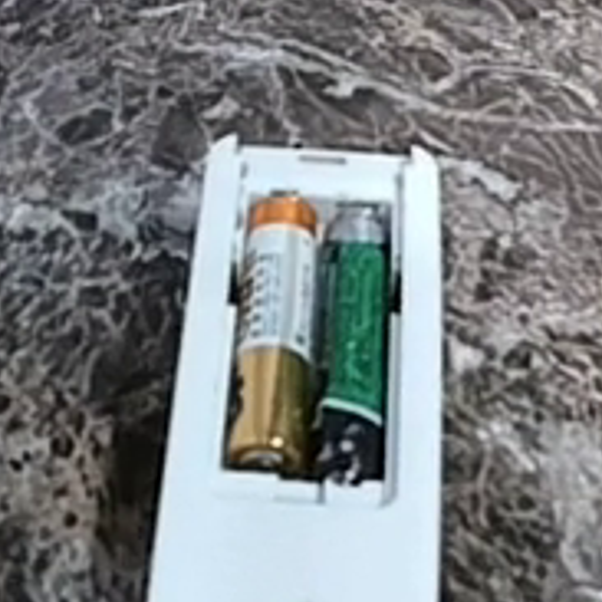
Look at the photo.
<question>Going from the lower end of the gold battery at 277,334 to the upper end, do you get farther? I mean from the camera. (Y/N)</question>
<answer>Y</answer>
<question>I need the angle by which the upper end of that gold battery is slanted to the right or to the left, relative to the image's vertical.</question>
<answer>Right by 3°</answer>
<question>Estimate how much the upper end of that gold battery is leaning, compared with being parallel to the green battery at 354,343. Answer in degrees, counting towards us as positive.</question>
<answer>-1</answer>
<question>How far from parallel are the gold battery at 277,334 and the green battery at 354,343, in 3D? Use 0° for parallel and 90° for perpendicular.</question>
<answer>1°</answer>
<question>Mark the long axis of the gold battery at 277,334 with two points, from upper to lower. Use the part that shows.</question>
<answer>283,195 and 270,474</answer>
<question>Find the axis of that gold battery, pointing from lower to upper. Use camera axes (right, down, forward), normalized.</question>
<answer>[0.03, -0.82, 0.58]</answer>
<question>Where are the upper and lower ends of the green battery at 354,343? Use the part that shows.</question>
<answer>357,204 and 349,482</answer>
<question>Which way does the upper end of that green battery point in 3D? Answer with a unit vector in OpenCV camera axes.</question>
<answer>[0.05, -0.82, 0.57]</answer>
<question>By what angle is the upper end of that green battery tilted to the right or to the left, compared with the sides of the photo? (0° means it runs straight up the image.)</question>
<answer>Right by 2°</answer>
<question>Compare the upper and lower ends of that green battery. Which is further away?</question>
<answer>Upper</answer>
